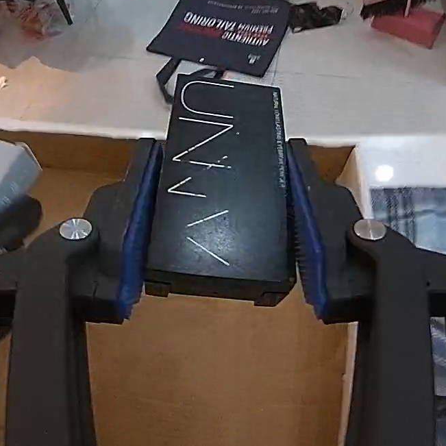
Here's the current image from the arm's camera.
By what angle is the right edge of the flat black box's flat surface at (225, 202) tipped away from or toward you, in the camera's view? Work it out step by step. Normal (right, down, forward): x=0.12, y=-0.45, z=-0.88
Result: 8 degrees away from me
